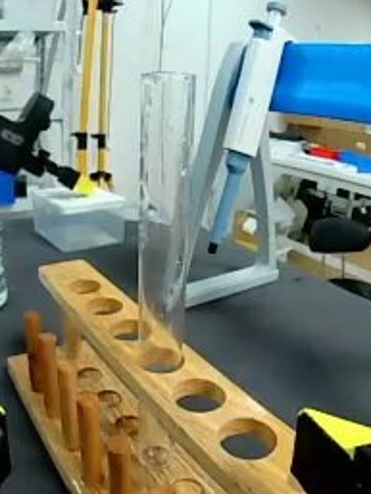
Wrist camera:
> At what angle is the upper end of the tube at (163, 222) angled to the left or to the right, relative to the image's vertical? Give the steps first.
Ends: upper (170, 73); lower (156, 371)
Result: 3° to the right.
